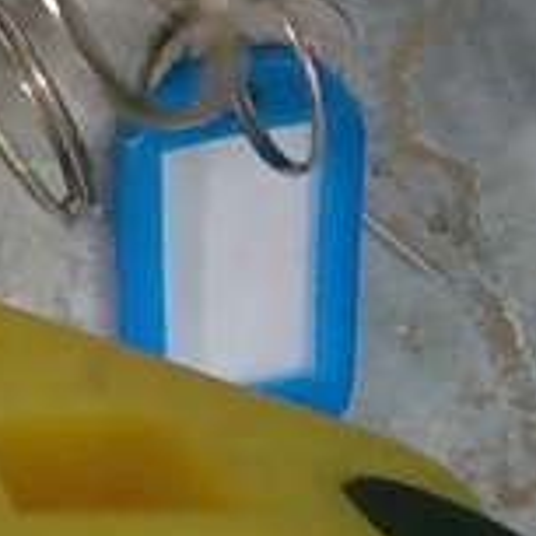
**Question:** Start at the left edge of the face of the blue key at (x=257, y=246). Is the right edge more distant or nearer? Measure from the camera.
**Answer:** More distant.

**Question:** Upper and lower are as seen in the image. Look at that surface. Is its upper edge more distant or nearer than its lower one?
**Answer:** Nearer.

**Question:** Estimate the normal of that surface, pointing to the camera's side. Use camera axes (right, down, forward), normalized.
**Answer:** (0.42, 0.59, -0.69)

